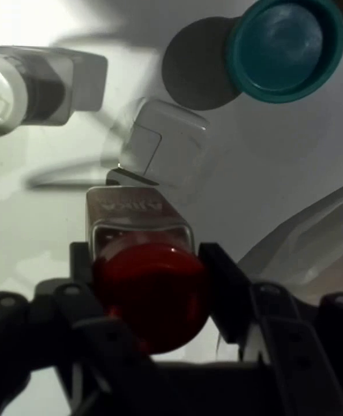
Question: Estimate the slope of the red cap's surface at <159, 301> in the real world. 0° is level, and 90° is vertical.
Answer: 10°

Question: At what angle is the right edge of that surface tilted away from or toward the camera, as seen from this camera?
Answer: away by 10°

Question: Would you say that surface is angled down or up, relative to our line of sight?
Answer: down

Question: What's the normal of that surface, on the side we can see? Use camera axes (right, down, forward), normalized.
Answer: [0.19, 0.23, -0.95]

